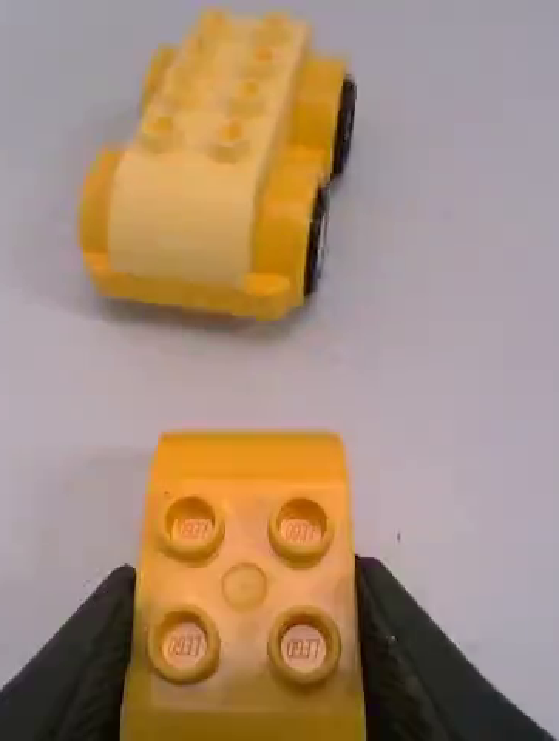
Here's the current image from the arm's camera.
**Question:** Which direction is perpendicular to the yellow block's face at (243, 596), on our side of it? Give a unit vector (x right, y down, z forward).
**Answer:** x=0.01, y=-0.49, z=-0.87

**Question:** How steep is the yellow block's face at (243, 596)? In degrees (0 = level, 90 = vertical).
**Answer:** 4°

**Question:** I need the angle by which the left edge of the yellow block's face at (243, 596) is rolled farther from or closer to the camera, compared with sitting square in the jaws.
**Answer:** 2° farther

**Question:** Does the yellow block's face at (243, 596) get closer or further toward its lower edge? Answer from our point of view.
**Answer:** closer

